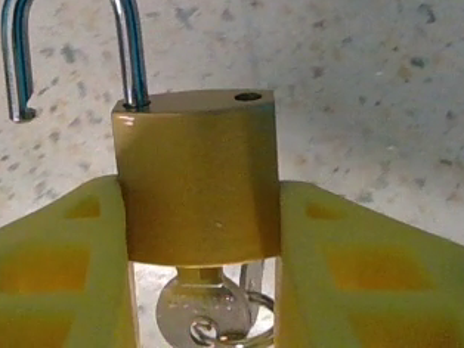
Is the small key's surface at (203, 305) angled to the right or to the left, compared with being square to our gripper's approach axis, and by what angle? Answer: left by 5 deg
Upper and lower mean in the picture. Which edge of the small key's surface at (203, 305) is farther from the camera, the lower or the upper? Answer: lower
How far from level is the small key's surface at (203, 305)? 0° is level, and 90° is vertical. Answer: 13 deg
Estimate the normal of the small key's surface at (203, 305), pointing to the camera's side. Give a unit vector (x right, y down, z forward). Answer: x=-0.05, y=0.44, z=-0.90
